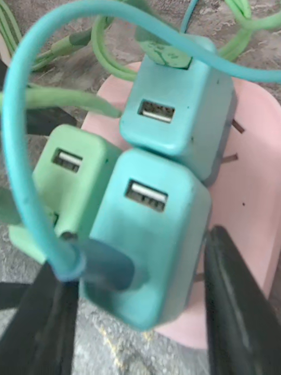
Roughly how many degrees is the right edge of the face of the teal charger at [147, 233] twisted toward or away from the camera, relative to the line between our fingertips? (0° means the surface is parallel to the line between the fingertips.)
19 deg toward
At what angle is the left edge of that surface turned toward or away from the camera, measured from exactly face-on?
17 deg away
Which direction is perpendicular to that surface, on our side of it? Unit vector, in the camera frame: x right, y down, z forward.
(-0.31, -0.20, -0.93)
